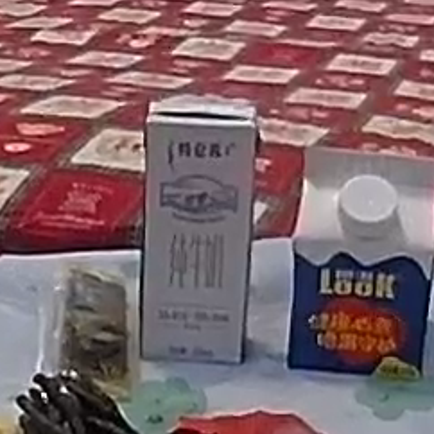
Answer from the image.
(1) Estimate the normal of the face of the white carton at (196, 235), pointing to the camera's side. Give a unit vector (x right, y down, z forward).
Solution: x=0.02, y=0.31, z=-0.95
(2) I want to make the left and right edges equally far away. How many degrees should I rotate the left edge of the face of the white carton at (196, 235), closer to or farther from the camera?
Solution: 0°.
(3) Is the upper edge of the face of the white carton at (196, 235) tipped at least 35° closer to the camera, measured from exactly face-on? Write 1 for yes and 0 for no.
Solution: 0
